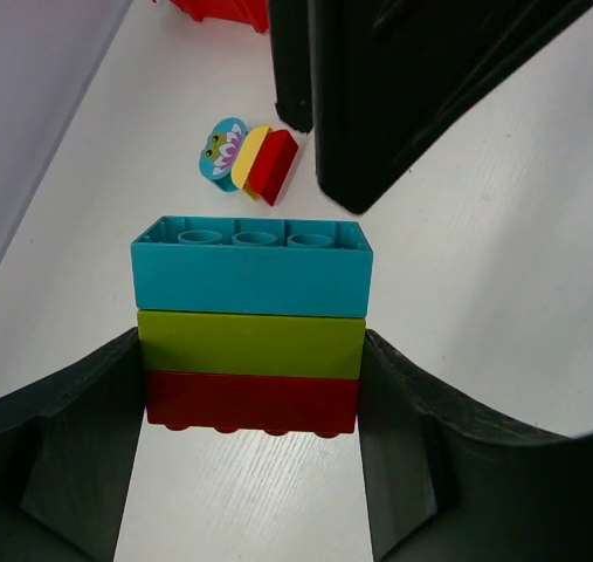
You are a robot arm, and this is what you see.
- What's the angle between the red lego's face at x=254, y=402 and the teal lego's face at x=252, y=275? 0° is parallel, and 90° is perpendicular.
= 0 deg
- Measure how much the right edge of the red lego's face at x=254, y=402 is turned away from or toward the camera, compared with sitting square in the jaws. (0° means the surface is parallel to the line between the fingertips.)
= 4 deg toward
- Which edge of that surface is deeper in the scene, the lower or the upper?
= lower
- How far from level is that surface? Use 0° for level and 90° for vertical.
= 37 deg
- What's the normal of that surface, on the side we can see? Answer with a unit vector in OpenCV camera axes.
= (-0.01, 0.34, -0.94)
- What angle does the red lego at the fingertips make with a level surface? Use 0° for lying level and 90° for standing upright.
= 19 deg
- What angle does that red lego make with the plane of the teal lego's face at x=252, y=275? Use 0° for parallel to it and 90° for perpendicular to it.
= 0 deg
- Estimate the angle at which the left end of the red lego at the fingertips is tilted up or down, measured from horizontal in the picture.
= 2 deg up
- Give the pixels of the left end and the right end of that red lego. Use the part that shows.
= x=142, y=399 and x=358, y=408
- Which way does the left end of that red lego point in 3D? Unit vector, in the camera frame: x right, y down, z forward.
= (-1.00, -0.02, 0.00)
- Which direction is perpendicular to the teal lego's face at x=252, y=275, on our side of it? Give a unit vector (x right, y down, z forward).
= (-0.01, 0.33, -0.94)
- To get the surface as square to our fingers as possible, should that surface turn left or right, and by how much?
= turn it 5 deg right
